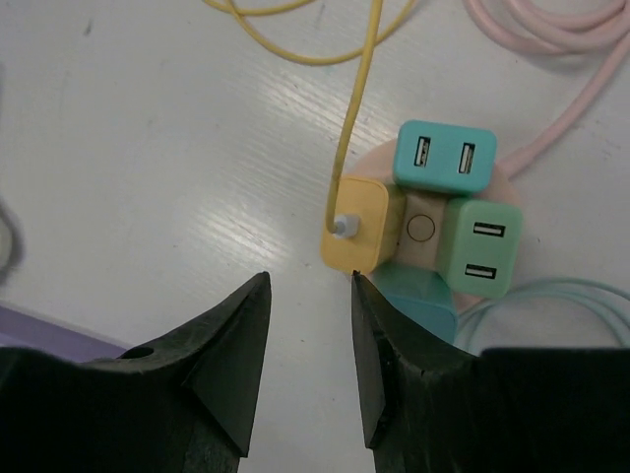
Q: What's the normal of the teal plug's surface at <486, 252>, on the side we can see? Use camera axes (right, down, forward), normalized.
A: (-0.22, 0.13, -0.97)
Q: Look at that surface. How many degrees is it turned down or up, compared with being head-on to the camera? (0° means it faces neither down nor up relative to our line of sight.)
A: down by 10 degrees
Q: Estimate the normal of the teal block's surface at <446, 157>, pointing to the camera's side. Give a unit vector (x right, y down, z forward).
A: (-0.21, 0.07, -0.98)
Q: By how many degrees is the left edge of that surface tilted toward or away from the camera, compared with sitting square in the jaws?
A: away by 10 degrees
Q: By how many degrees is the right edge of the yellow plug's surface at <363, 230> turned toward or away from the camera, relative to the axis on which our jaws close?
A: toward by 14 degrees
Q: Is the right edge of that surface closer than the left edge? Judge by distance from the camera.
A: yes
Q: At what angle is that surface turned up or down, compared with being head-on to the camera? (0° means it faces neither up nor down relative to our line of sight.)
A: down by 6 degrees
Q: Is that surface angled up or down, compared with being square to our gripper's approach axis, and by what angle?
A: up by 43 degrees
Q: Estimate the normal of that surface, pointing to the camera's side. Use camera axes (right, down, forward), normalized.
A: (-0.28, 0.12, -0.95)
